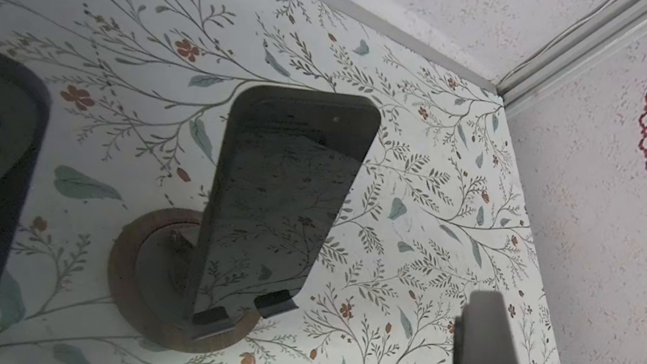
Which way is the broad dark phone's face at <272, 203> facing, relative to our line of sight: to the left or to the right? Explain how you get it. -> Normal (right, down, forward): (0.47, 0.70, -0.53)
Result: To the right.
